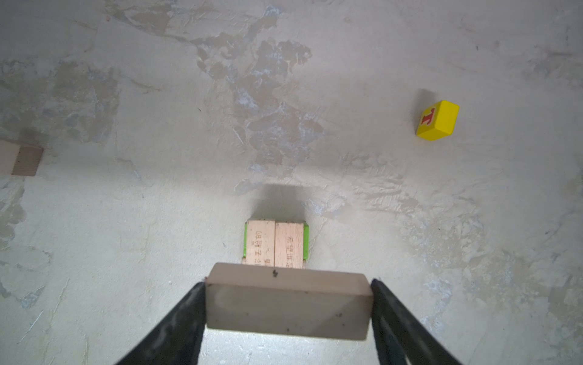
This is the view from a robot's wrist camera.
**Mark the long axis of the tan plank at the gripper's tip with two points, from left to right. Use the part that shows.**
x=202, y=297 and x=374, y=309

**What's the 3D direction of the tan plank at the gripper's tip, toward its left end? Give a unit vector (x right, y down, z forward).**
[-1.00, -0.07, -0.02]

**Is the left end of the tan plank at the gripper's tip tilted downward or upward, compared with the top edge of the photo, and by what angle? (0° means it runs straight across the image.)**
Up by 4 degrees

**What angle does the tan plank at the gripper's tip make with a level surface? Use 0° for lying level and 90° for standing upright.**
1 degree

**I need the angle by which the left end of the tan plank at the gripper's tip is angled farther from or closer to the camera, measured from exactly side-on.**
Closer by 2 degrees

